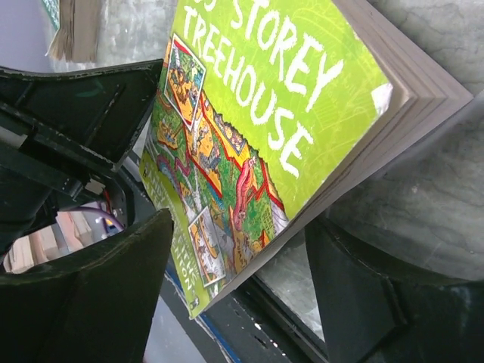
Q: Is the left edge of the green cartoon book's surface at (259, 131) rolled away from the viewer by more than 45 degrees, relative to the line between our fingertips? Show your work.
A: Normal (right, down, forward): (-0.82, 0.17, -0.55)
Line between the fingertips: (1.00, 0.00, -0.03)
Result: yes
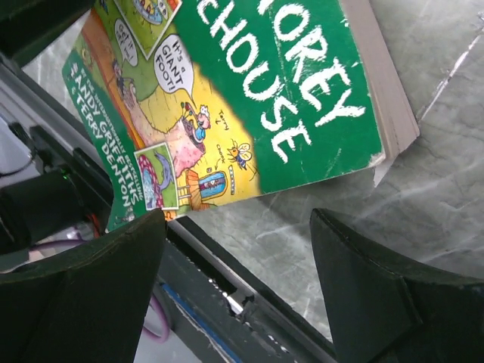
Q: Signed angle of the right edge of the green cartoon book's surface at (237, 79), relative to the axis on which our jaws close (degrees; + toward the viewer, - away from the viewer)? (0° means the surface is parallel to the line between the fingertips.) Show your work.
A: Normal (right, down, forward): (-0.64, 0.29, -0.71)
Line between the fingertips: (1.00, 0.00, -0.03)
Result: 38
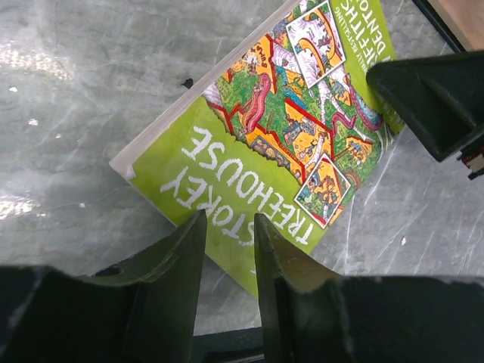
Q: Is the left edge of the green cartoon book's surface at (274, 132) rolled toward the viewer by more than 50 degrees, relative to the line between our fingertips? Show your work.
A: Normal (right, down, forward): (0.53, 0.17, -0.83)
Line between the fingertips: (1.00, 0.01, 0.00)
Result: no
